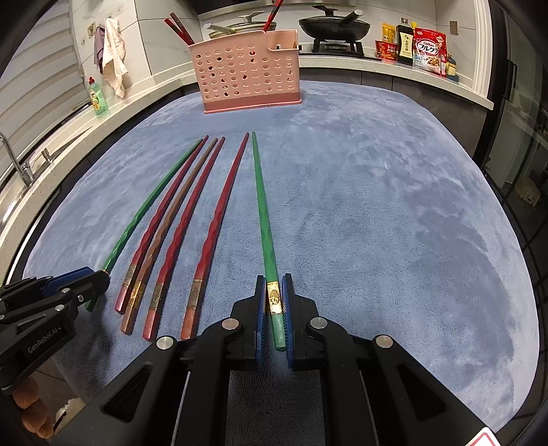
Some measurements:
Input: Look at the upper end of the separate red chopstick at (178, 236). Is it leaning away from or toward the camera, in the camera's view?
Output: Away from the camera
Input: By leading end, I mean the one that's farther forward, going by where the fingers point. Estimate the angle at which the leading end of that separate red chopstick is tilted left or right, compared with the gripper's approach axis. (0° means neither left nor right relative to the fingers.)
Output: 3° right
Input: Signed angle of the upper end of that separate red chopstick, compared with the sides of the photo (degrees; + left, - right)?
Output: -20
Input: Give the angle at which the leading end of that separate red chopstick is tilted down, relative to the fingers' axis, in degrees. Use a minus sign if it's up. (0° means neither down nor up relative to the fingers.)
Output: -36
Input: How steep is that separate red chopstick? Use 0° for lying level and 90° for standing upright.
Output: 1°
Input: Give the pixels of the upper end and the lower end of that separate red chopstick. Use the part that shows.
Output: (224, 137) and (148, 340)
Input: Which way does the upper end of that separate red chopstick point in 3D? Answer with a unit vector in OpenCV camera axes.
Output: x=0.05, y=-0.75, z=0.66
